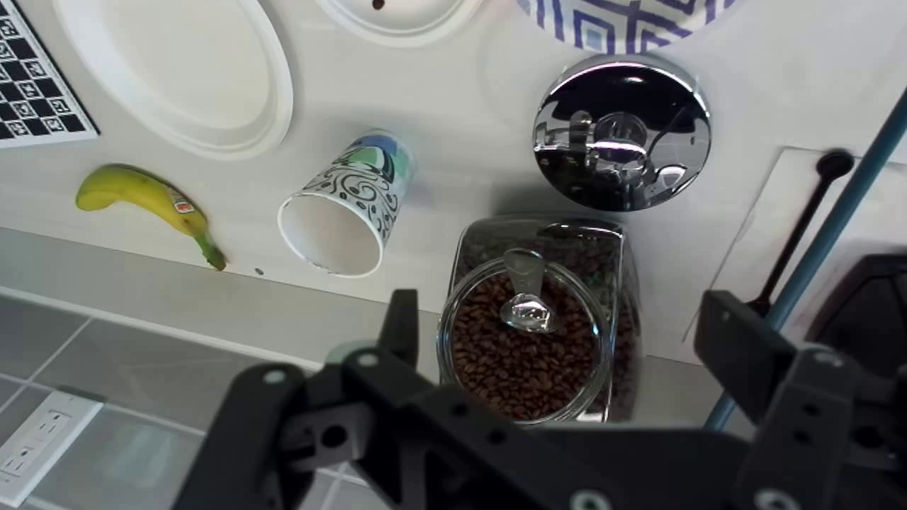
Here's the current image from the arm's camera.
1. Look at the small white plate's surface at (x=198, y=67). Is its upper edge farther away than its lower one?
No.
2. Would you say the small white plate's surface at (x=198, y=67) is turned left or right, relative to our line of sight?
Left.
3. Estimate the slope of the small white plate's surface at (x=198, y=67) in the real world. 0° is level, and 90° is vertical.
1°.
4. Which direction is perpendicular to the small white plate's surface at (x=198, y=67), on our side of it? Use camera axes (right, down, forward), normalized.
x=-0.30, y=0.66, z=-0.69
